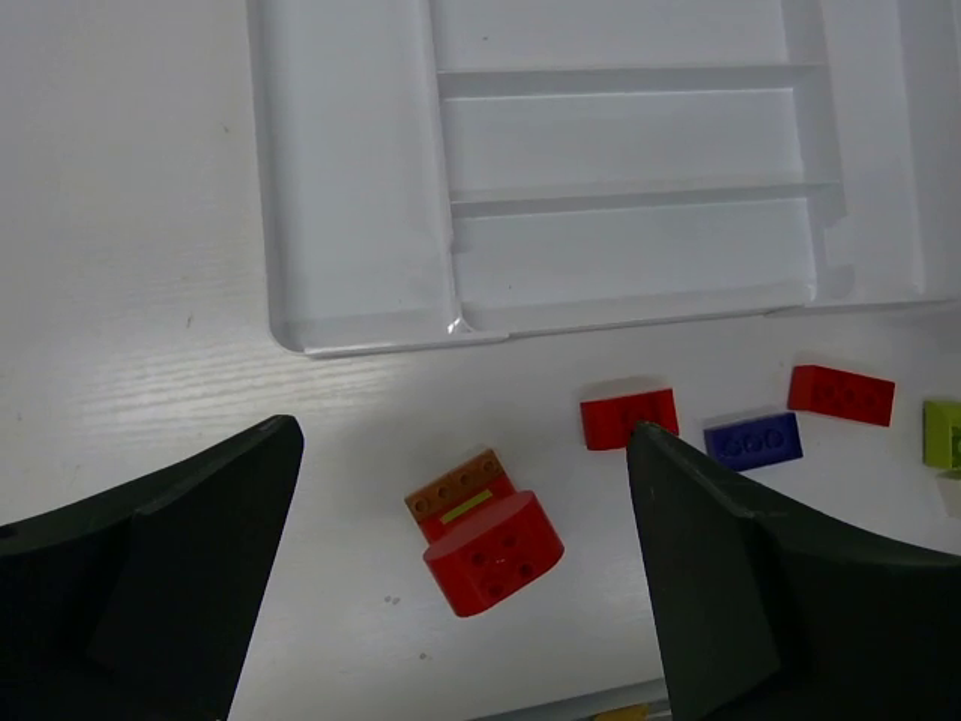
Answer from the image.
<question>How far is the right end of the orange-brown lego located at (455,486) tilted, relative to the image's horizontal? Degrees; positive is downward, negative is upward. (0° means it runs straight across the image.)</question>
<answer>-31</answer>
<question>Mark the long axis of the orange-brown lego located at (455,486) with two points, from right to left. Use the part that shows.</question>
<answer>(498,460) and (411,512)</answer>
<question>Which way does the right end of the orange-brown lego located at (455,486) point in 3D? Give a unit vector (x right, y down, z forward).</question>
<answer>x=0.86, y=-0.48, z=0.17</answer>
